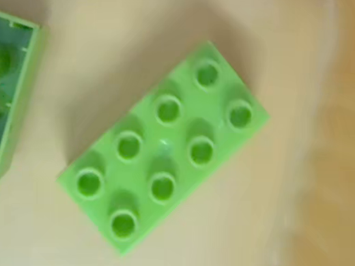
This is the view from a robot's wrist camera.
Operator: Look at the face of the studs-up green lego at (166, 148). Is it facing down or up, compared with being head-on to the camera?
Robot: Down.
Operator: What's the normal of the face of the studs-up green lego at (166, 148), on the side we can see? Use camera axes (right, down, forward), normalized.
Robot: [0.07, 0.14, -0.99]
